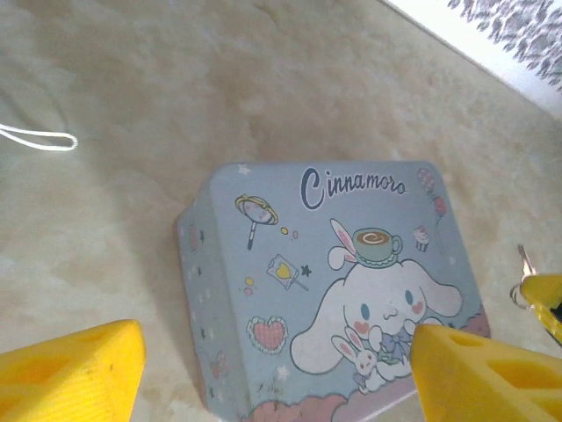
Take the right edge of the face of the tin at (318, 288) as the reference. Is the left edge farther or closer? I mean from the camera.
closer
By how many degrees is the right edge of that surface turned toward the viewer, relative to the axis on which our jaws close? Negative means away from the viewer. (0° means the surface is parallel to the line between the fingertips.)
-28
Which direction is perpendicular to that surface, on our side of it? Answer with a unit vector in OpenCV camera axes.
(0.48, -0.29, -0.83)
